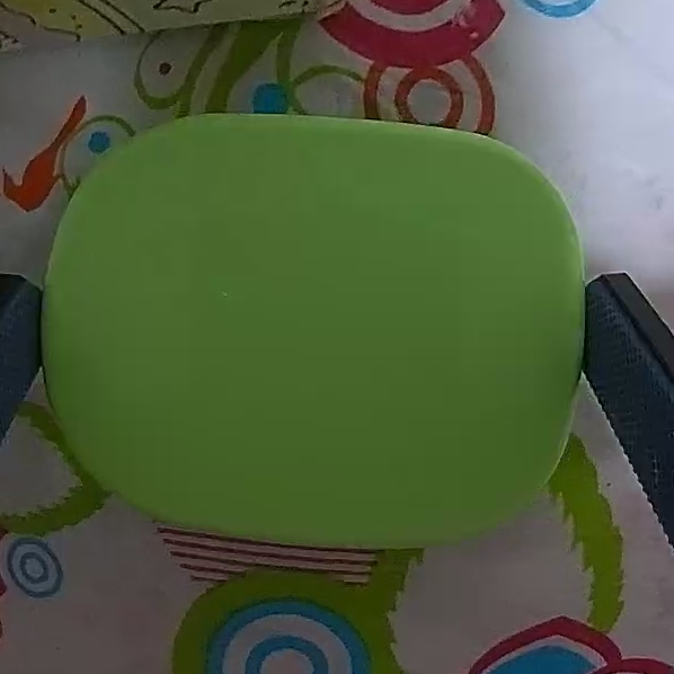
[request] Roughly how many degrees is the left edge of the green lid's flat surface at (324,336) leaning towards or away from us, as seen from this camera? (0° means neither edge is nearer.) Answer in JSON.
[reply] {"direction": "away", "degrees": 1}
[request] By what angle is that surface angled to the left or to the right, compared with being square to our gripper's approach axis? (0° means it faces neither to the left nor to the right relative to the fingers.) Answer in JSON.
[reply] {"direction": "left", "degrees": 3}
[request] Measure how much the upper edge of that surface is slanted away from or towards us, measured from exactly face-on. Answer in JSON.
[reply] {"direction": "towards", "degrees": 6}
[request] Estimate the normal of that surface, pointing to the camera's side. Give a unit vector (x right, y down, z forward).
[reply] (0.00, 0.11, -0.99)
